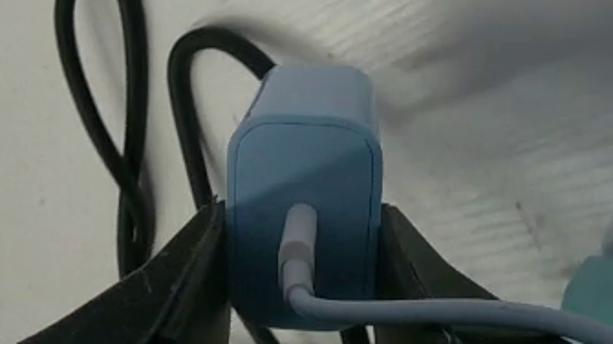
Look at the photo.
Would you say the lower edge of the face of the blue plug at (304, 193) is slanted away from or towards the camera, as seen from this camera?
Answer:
Away.
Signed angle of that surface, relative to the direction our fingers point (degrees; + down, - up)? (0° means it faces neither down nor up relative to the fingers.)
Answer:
-34
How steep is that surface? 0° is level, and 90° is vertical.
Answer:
35 degrees.
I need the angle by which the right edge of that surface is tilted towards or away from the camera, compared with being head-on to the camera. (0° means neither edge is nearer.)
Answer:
Towards by 4 degrees.
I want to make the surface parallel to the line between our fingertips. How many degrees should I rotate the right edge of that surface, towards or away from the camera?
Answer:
Turn it away from the camera by 4 degrees.
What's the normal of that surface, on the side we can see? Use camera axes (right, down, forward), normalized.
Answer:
x=-0.07, y=0.33, z=-0.94
